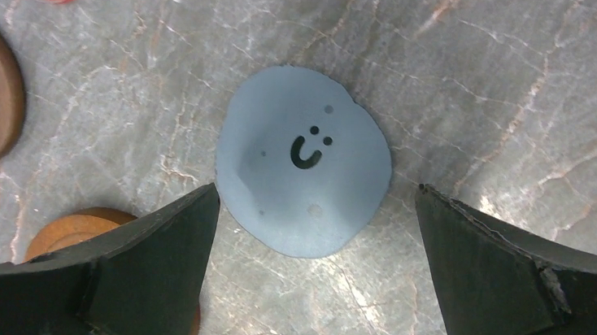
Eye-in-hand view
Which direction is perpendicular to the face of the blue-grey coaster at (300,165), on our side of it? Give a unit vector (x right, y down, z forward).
x=-0.26, y=0.25, z=-0.93
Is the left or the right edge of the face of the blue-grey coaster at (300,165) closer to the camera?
Right.
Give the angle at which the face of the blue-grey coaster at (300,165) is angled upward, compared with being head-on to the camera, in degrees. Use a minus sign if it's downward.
-15
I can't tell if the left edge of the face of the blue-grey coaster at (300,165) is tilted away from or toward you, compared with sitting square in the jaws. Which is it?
Away.
